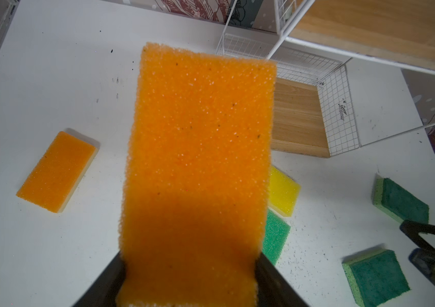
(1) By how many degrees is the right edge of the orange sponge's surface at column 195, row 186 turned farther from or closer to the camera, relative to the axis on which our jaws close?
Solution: Farther by 1 degree
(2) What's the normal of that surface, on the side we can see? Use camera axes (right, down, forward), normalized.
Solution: (0.19, -0.04, -0.98)
